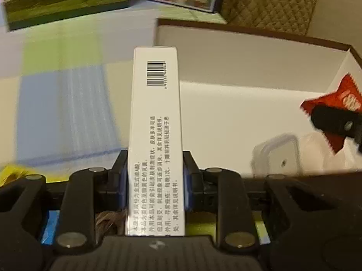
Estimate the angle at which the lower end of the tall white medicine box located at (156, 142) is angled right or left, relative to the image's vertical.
0°
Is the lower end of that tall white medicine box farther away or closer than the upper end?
Closer
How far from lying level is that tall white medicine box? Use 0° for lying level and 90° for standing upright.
9°
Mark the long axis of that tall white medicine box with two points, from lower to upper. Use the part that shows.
(156, 236) and (155, 46)
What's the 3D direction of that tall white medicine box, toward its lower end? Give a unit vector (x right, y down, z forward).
[0.05, 0.89, -0.45]
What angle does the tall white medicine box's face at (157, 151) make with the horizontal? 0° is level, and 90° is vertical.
11°
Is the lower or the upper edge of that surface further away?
The upper edge
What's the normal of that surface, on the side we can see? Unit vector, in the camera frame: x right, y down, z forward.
[0.06, -0.44, -0.89]
